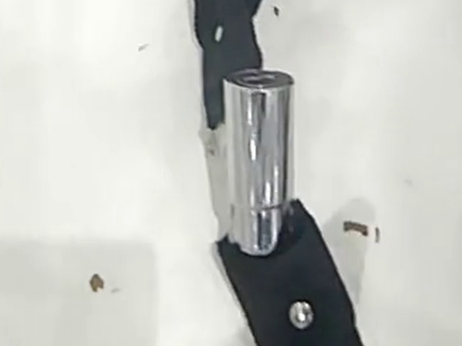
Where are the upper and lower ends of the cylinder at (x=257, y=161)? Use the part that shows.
(x=257, y=69) and (x=256, y=256)
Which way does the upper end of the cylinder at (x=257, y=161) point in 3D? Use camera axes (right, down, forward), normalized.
[0.00, -0.92, -0.40]
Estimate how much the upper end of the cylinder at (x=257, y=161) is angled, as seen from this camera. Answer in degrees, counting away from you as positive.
-23
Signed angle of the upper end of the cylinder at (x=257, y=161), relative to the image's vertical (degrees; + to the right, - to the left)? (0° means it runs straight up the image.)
0
